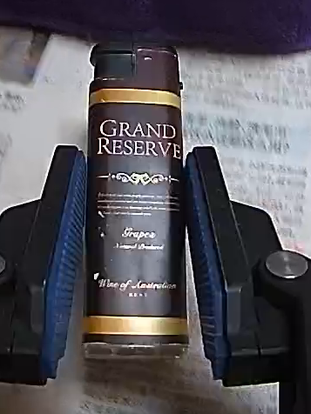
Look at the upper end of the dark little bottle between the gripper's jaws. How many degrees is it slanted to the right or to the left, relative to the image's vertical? to the left by 1 deg
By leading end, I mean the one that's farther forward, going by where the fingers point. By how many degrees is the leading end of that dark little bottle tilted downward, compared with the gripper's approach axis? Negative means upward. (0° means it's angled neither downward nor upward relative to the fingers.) -41
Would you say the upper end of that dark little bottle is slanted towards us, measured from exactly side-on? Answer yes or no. no
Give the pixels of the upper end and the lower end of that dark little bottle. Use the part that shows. 133,43 and 138,355
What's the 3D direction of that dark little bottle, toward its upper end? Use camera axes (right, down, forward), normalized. x=-0.03, y=-0.97, z=0.25
